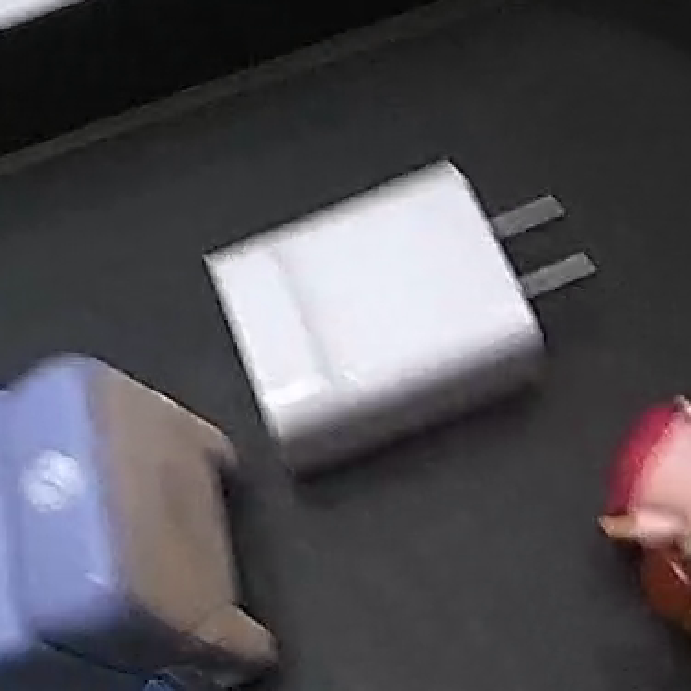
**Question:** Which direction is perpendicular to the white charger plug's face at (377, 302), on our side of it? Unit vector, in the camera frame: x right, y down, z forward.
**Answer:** [-0.11, -0.48, -0.87]

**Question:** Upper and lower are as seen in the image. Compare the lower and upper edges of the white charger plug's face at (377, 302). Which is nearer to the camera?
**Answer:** Lower.

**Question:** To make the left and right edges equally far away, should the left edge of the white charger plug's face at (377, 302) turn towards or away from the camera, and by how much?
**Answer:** Turn it towards the camera by 6°.

